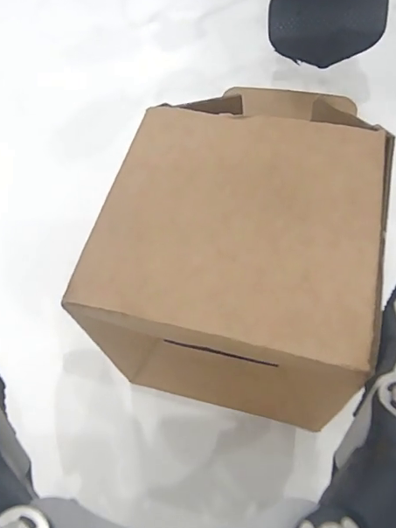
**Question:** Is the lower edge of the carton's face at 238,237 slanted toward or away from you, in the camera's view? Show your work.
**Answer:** Normal (right, down, forward): x=-0.10, y=-0.46, z=-0.88
Result: toward

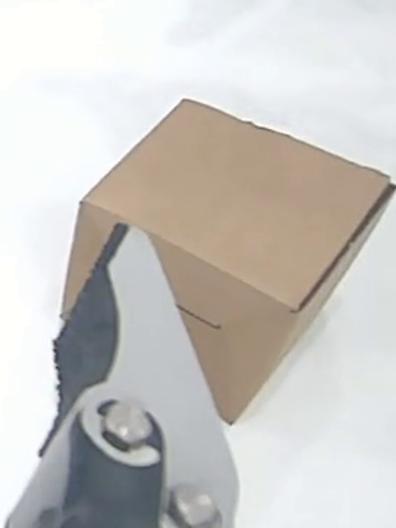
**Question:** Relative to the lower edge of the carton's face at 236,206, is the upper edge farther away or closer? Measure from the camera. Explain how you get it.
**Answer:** Normal (right, down, forward): x=0.19, y=-0.63, z=-0.75
Result: farther away

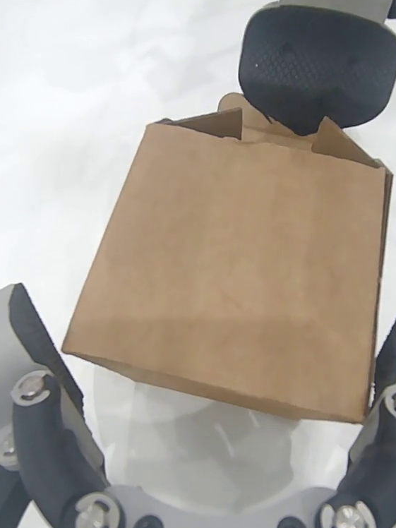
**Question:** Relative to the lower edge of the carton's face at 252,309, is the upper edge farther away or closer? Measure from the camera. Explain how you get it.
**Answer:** Normal (right, down, forward): x=0.01, y=-0.37, z=-0.93
Result: farther away

